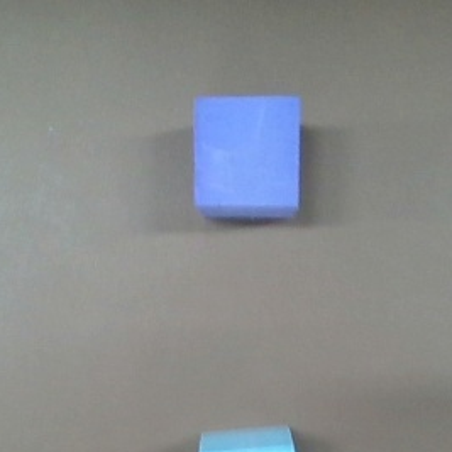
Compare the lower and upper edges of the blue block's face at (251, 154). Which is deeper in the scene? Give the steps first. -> Normal (right, down, forward): (-0.05, -0.10, -0.99)
Result: The upper edge.
